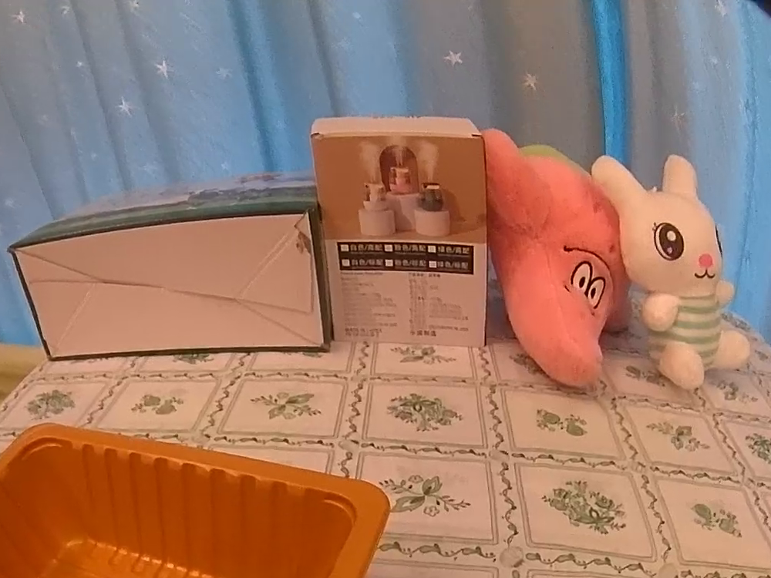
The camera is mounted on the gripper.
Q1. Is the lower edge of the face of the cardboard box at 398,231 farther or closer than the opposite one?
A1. Farther

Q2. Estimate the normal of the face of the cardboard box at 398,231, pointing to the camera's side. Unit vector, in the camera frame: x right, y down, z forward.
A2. (-0.02, 0.34, -0.94)

